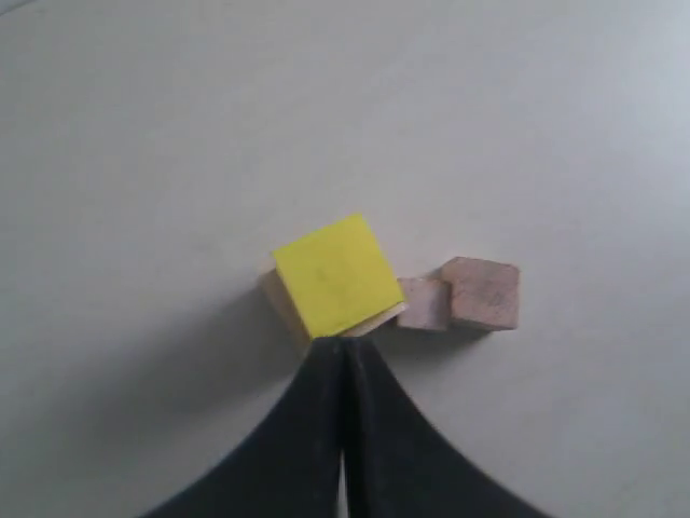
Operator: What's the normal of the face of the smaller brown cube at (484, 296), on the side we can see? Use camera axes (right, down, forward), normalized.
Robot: [0.08, -0.22, -0.97]
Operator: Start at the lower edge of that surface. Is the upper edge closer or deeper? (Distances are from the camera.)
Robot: Deeper
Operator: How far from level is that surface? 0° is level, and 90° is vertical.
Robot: 3 deg
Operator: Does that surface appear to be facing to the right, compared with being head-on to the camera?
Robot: Yes
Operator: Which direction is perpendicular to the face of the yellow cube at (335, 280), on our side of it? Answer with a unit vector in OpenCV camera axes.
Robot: [0.10, -0.22, -0.97]
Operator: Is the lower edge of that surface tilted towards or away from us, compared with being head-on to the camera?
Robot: Towards
